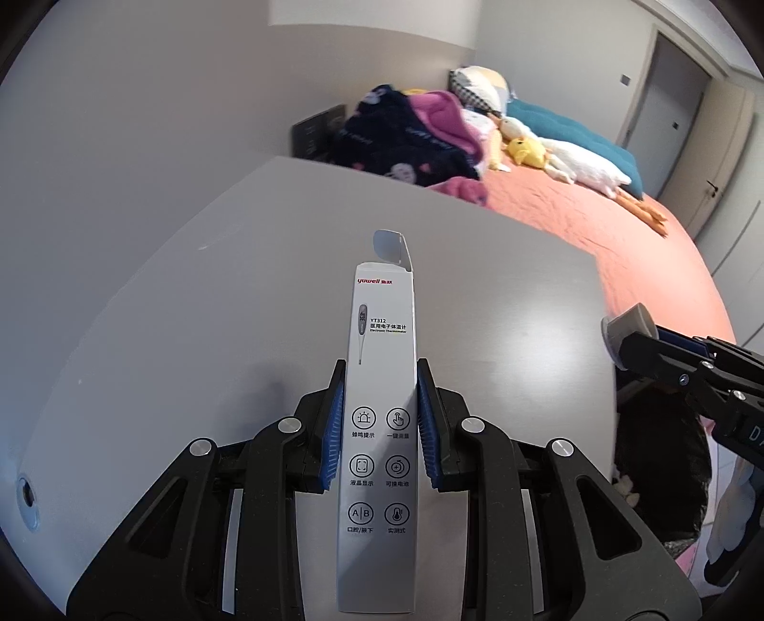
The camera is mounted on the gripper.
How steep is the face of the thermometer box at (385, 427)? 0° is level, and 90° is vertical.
5 deg
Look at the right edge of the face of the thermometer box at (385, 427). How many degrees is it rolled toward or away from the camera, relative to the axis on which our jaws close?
away by 3 deg
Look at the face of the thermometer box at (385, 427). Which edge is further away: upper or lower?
upper
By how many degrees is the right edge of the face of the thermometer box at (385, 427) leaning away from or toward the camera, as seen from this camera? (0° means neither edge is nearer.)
away by 4 deg
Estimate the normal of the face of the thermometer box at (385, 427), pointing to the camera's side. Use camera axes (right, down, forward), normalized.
x=0.06, y=-0.53, z=-0.85
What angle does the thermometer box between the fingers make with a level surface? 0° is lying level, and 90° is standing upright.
4 deg
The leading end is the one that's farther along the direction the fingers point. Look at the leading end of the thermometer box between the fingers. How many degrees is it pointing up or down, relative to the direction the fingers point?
up by 42 deg
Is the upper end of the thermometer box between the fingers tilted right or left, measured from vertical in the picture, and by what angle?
0 deg
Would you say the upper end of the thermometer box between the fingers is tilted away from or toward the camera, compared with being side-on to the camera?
away
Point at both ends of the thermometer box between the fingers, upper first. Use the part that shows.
(382, 231) and (380, 613)
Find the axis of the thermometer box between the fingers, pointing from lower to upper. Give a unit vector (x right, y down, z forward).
x=0.01, y=-0.85, z=0.53
